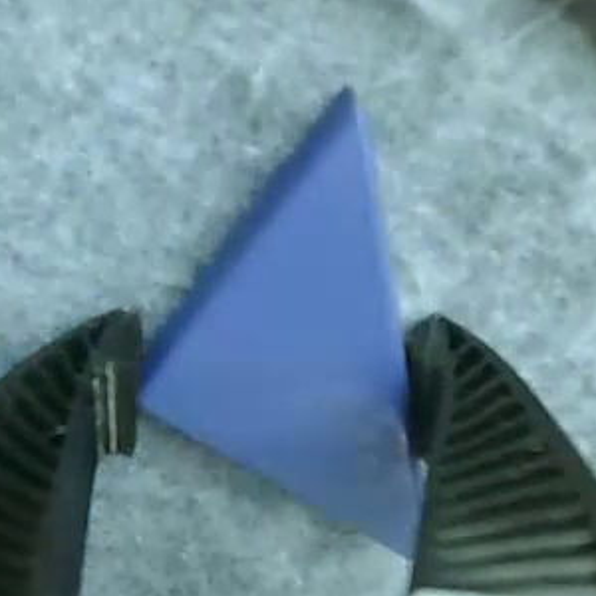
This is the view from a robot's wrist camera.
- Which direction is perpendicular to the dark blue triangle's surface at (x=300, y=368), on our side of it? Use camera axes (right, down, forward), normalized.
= x=0.10, y=0.39, z=-0.92
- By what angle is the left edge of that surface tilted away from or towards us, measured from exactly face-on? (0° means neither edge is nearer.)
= Towards by 6°.
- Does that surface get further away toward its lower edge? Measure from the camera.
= Yes.
